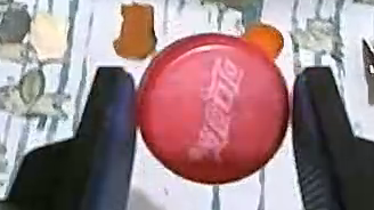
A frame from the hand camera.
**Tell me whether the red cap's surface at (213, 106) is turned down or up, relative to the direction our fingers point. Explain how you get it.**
Normal (right, down, forward): x=-0.03, y=0.13, z=-0.99
Fingers: x=0.02, y=-0.52, z=0.85
Result: up

